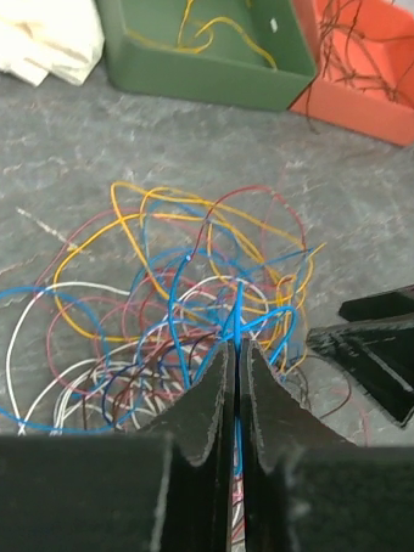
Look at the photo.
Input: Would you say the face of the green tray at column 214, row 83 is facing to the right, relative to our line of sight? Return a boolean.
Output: true
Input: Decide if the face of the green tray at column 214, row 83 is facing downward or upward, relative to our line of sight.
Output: down
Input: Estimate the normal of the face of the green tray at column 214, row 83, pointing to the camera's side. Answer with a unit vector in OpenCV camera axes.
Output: (0.21, 0.94, -0.27)
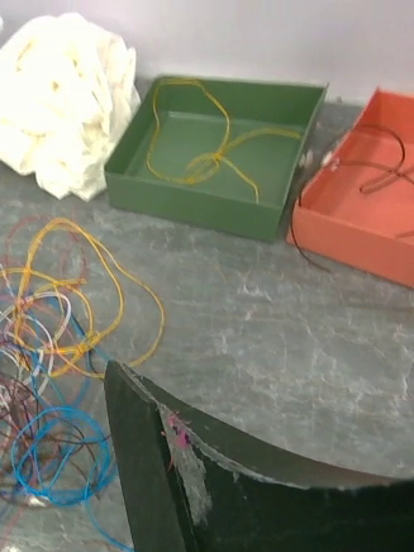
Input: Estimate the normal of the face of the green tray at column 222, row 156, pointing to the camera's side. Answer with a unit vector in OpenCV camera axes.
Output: (0.03, -0.55, -0.83)
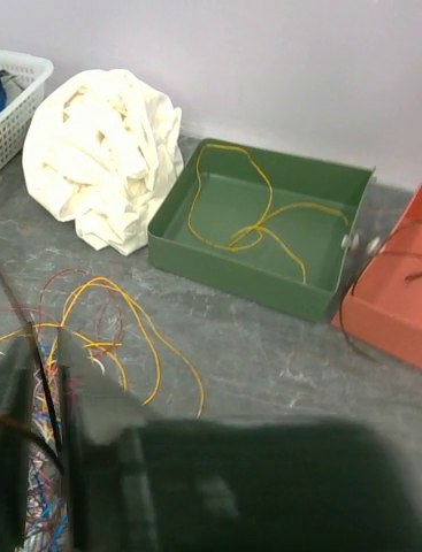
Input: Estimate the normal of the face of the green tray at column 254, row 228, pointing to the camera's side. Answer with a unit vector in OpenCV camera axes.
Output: (0.08, -0.58, -0.81)
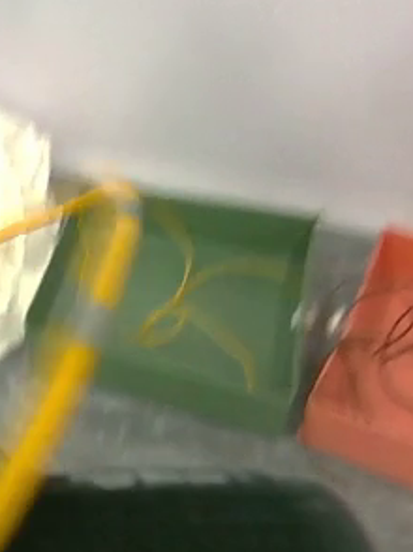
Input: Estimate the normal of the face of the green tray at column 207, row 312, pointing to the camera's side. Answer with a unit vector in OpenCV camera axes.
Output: (0.09, -0.65, -0.76)
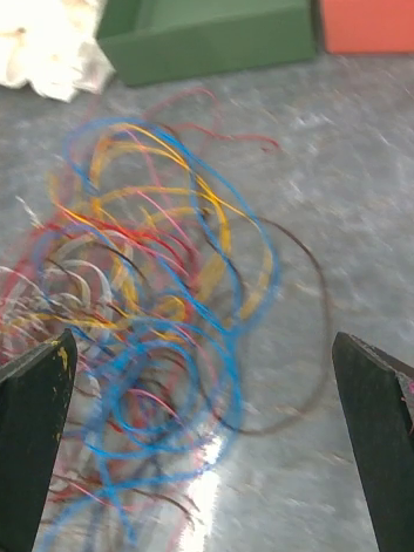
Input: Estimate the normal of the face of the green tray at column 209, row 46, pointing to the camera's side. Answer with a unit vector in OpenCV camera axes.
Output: (-0.12, 0.94, -0.32)
